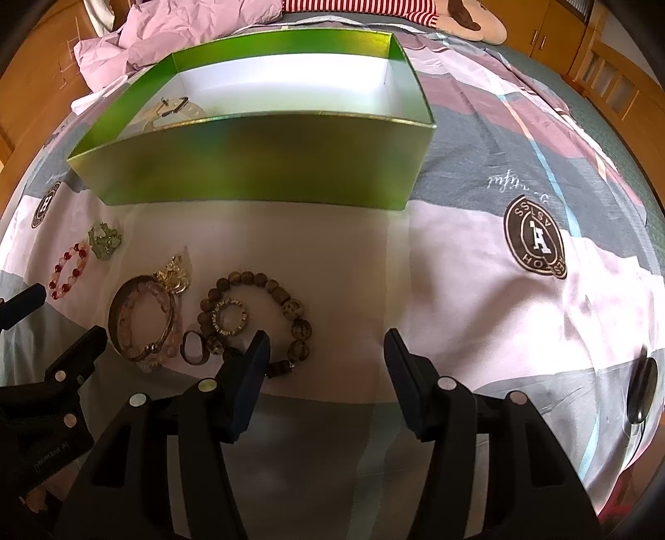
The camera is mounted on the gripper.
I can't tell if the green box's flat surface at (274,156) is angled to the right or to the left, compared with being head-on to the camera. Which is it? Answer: left
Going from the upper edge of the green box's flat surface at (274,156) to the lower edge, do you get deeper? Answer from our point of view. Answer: yes
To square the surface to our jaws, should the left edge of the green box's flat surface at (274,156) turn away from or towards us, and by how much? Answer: turn it 5° towards us
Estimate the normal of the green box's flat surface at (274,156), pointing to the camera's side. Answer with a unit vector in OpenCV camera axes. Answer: x=-0.08, y=0.92, z=-0.39
